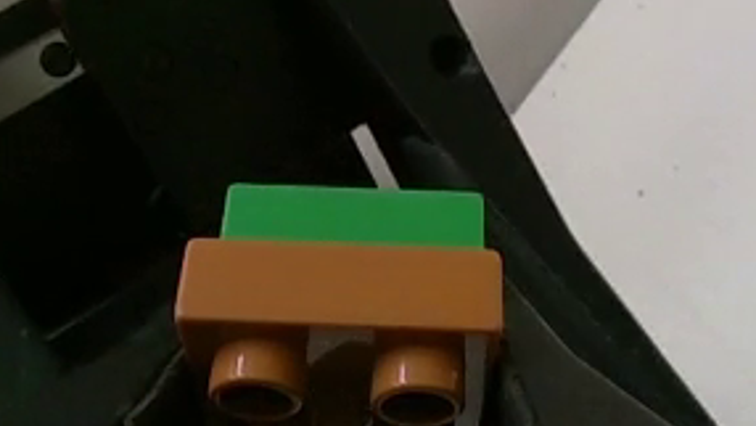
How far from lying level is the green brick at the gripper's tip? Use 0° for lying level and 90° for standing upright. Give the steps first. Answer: Ends: left (222, 209); right (485, 227)
Axis, right to left (right, down, forward): (-1.00, -0.07, 0.03)
Up: (-0.79, -0.48, -0.40)
Result: 53°.
